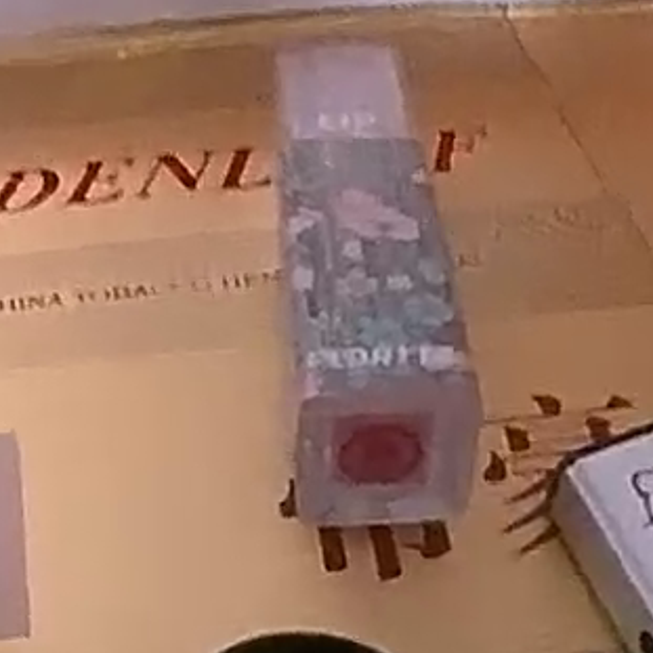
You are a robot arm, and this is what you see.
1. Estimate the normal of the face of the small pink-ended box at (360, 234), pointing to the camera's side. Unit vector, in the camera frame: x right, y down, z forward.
[0.03, -0.76, -0.65]
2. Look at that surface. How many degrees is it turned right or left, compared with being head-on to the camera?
right by 4°
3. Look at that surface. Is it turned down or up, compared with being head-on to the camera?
up
